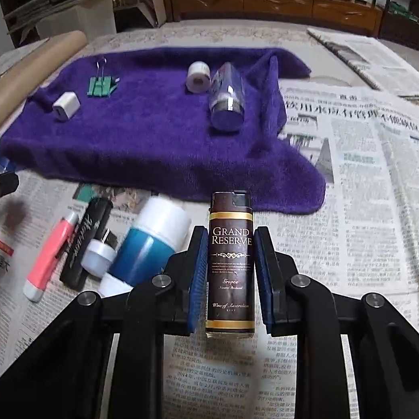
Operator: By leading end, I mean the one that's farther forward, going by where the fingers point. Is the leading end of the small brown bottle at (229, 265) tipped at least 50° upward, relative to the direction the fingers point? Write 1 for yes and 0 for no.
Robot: 0
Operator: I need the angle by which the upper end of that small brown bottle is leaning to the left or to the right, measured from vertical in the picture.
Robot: 1° to the left
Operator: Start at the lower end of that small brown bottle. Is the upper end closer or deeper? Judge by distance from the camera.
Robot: deeper
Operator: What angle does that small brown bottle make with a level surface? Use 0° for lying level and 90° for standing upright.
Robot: 5°
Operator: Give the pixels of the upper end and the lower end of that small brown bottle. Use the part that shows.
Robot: (227, 191) and (231, 338)
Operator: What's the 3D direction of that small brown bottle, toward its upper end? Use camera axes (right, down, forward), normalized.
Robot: x=0.02, y=-0.90, z=0.43
